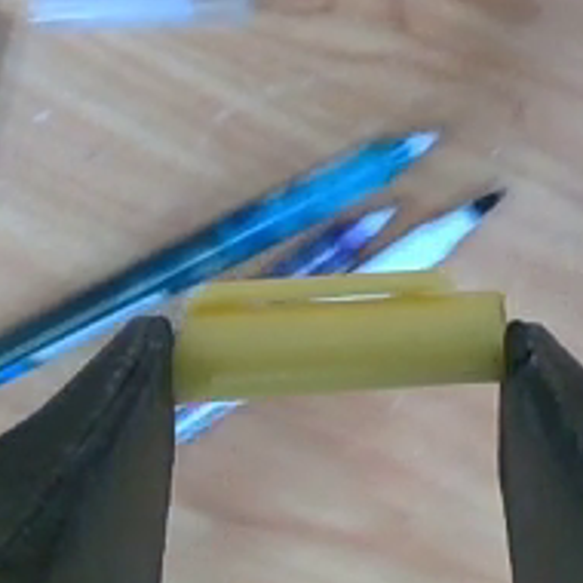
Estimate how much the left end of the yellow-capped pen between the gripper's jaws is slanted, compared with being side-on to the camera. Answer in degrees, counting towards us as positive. -3
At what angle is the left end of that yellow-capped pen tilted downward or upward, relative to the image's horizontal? 2 degrees down
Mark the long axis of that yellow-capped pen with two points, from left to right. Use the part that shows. (x=174, y=341) and (x=506, y=332)
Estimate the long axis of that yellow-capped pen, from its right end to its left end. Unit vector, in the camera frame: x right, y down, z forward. x=-1.00, y=0.03, z=0.09
